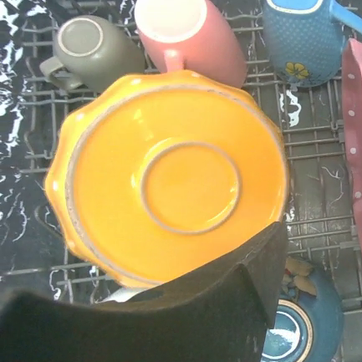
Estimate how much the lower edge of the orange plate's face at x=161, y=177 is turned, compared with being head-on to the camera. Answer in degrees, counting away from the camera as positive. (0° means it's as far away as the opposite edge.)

7

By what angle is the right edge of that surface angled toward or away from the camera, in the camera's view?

Away from the camera by 7°.

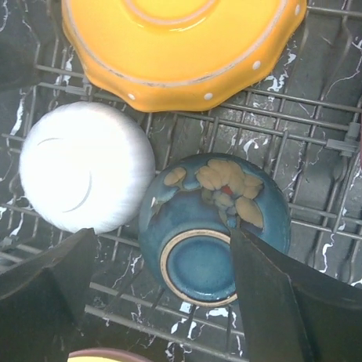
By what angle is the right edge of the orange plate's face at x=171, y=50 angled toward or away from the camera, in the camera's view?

Toward the camera by 10°.

